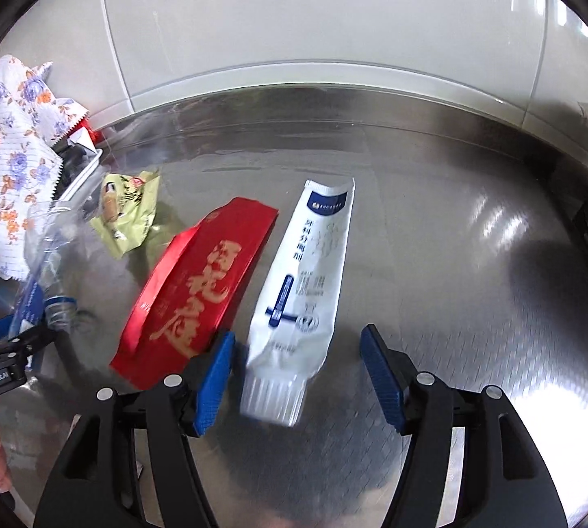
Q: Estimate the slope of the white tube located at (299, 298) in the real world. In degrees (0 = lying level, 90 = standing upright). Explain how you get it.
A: Ends: upper (333, 172); lower (264, 422)
Axis, lower to upper (right, down, forward): [0.25, -0.78, 0.58]
Up: [-0.07, -0.57, -0.82]
Result: 2°.
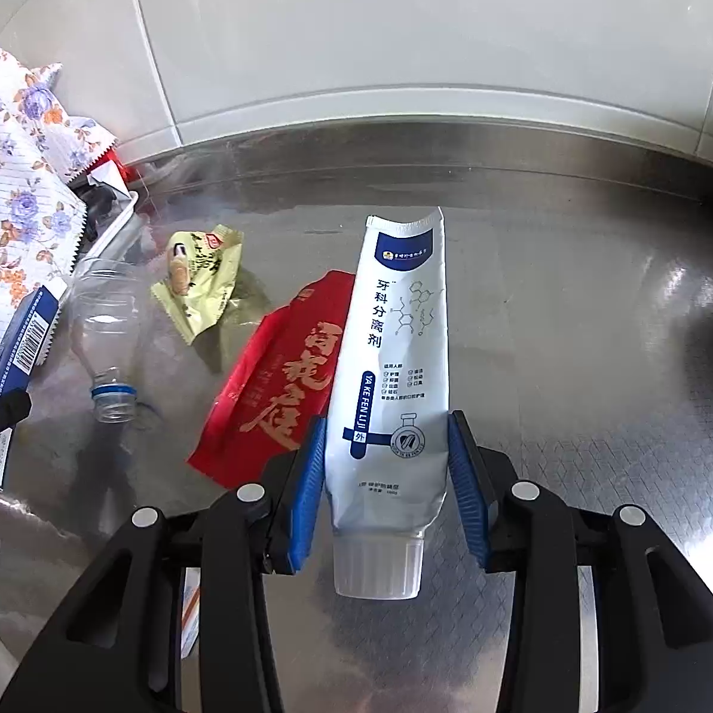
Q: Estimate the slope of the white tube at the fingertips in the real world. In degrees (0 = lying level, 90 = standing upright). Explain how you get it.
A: Ends: lower (372, 598); upper (405, 206)
Axis, upper to lower (right, down, forward): [-0.13, 0.82, -0.56]
Up: [-0.15, -0.56, -0.81]
Result: 1°.
